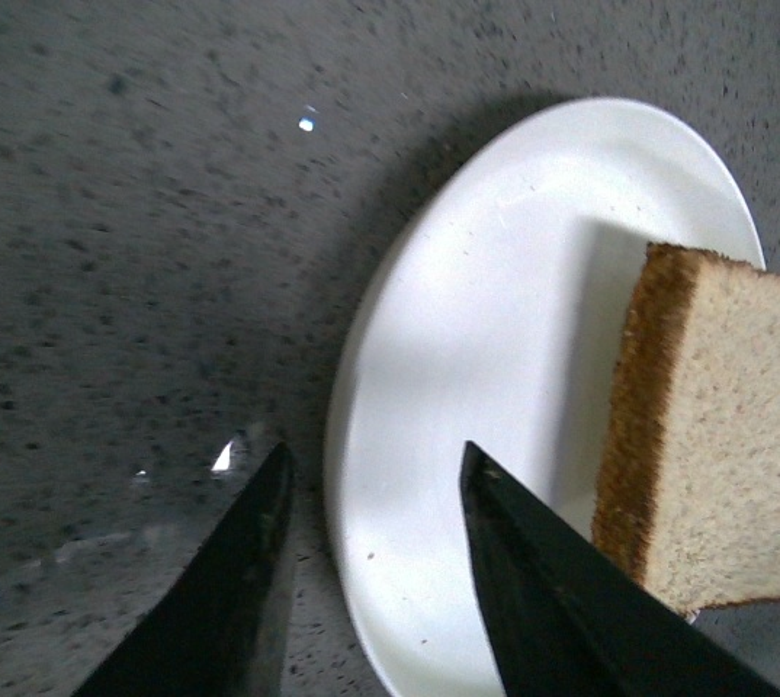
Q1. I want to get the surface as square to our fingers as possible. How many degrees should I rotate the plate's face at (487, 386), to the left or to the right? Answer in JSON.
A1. {"turn": "left", "degrees": 31}

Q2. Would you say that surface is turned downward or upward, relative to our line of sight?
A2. Down.

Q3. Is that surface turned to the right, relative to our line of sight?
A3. Yes.

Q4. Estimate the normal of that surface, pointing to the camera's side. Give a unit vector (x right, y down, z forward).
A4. (0.60, 0.08, -0.79)

